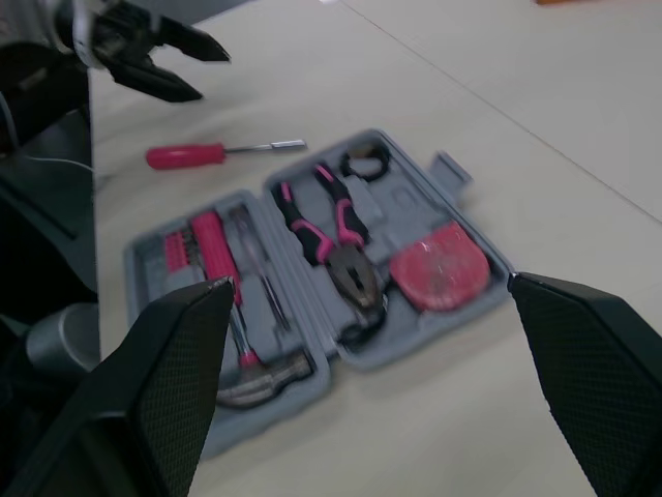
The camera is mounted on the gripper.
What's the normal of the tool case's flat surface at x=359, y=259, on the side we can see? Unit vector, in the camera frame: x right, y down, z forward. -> (-0.26, -0.66, -0.70)
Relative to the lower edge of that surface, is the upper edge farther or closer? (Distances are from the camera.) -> farther
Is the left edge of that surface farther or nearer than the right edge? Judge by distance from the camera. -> farther
